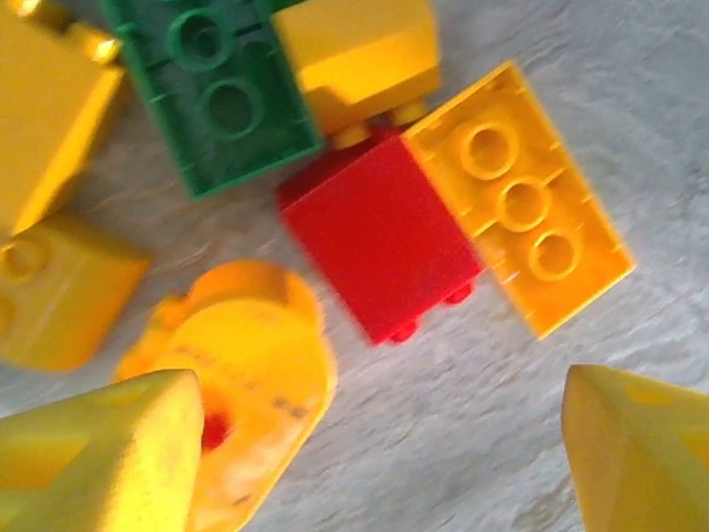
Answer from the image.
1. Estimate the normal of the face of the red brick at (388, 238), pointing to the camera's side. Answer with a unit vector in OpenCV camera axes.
x=0.15, y=0.28, z=-0.95
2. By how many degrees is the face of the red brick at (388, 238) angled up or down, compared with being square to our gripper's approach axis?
up by 17°
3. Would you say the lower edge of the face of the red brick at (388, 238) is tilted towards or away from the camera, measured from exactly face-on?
away
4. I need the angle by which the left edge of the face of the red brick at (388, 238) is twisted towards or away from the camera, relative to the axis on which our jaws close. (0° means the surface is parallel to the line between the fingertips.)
towards by 11°
